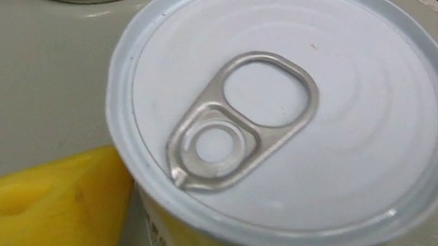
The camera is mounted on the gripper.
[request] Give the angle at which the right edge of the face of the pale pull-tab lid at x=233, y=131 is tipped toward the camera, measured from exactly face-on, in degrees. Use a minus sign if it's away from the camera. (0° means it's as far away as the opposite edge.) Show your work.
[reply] Normal (right, down, forward): [0.01, -0.53, -0.85]
Result: -3
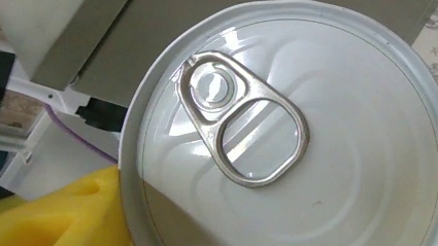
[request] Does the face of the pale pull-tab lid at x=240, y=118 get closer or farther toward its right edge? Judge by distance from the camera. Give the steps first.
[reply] Normal (right, down, forward): [-0.34, -0.05, -0.94]
Result: closer
